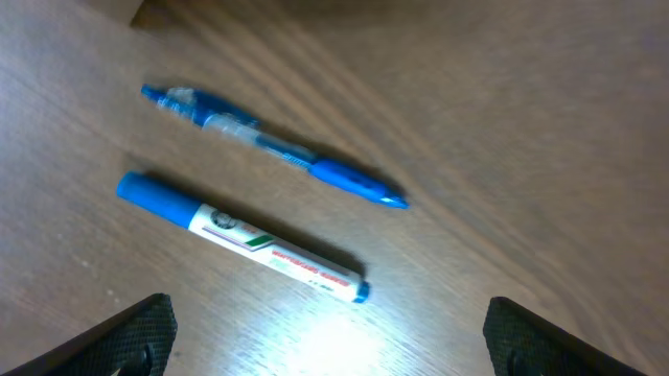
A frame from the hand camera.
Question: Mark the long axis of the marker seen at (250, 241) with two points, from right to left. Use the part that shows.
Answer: (368, 295) and (120, 181)

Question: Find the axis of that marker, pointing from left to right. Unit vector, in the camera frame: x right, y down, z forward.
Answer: [0.88, 0.44, 0.15]

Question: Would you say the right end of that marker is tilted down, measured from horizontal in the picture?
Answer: yes

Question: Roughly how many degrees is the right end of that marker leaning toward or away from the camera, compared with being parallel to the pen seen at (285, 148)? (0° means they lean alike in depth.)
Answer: 2° away

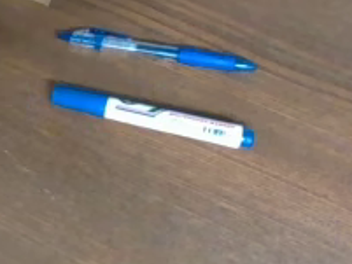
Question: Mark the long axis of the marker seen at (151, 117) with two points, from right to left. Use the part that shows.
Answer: (255, 141) and (52, 93)

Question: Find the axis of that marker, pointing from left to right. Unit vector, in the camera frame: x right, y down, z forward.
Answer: [0.97, 0.22, 0.07]

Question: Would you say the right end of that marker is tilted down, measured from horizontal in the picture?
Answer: yes

